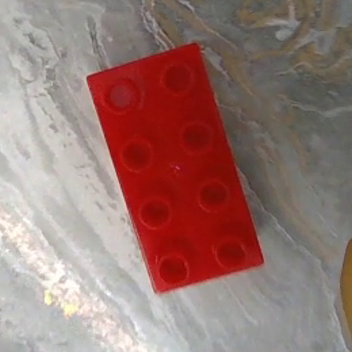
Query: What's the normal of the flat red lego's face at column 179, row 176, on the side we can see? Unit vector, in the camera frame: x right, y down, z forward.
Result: [0.02, 0.25, -0.97]
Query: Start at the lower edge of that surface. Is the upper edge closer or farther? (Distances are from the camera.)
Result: Closer
